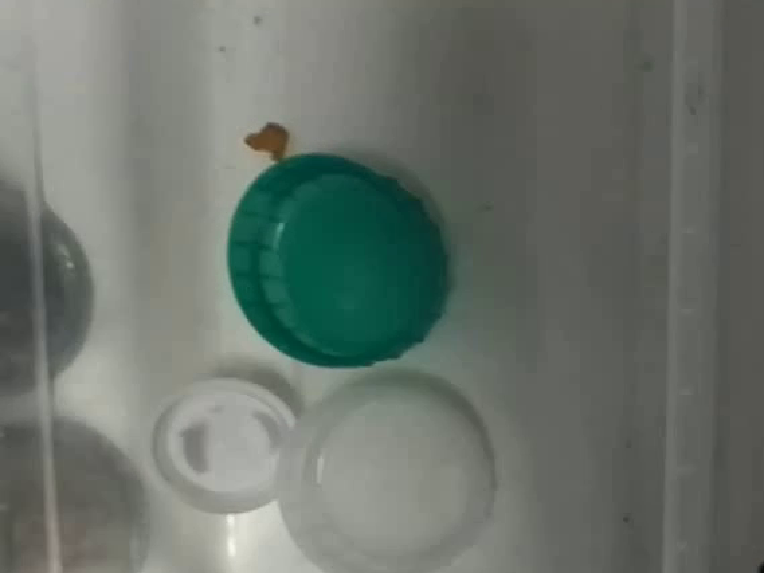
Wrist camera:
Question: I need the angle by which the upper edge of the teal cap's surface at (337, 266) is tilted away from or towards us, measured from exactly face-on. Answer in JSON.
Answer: {"direction": "away", "degrees": 2}

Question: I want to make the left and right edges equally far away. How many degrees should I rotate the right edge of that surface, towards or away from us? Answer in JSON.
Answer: {"turn": "away", "degrees": 31}

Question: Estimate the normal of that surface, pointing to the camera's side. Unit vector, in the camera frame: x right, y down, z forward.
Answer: x=-0.48, y=-0.02, z=-0.88

